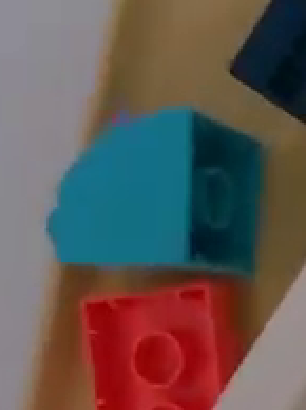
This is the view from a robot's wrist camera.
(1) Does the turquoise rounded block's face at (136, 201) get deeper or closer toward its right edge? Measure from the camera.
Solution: Closer.
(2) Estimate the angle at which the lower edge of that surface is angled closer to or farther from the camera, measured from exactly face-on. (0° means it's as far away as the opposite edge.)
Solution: 11° closer.
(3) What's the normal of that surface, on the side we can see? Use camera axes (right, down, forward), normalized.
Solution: [-0.57, -0.15, -0.81]
